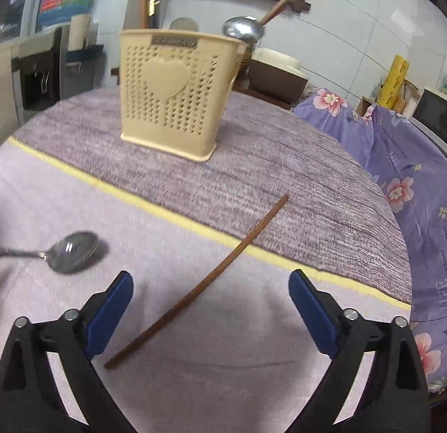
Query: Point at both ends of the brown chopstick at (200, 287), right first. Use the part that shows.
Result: (288, 195) and (105, 368)
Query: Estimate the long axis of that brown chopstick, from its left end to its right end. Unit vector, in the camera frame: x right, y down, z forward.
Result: (0.60, -0.48, 0.64)
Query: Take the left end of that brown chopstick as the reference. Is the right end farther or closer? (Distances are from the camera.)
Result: farther
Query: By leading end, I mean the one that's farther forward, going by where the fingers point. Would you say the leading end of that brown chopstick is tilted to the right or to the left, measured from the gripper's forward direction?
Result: right
